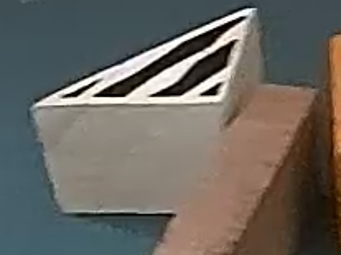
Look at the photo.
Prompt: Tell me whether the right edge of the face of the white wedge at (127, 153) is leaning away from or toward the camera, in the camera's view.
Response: toward

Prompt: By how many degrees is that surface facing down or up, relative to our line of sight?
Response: down by 36 deg

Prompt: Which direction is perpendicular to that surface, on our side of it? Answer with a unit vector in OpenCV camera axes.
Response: [-0.27, 0.54, -0.79]

